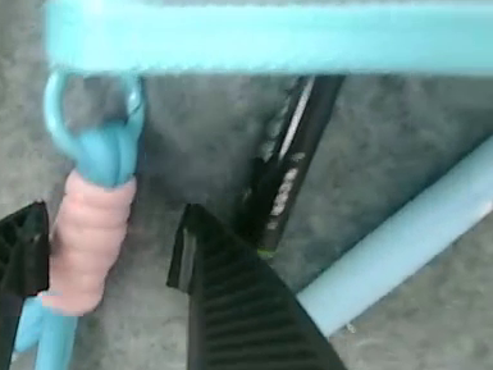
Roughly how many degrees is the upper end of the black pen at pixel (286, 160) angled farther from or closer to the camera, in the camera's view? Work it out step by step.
Ends: upper (325, 69); lower (248, 249)
Axis, lower to upper (right, down, forward): x=0.37, y=-0.91, z=-0.19
Result: Closer by 8 degrees
